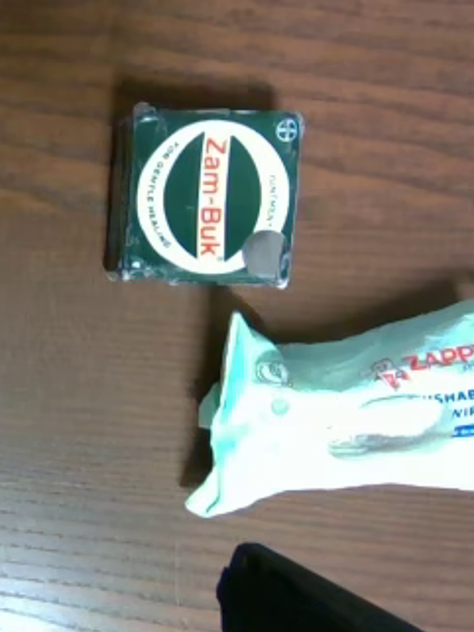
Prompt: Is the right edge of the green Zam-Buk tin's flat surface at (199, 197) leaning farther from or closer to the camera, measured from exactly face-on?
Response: Farther from the camera.

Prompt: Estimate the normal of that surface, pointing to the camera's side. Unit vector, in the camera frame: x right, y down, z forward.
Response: (0.41, 0.02, -0.91)

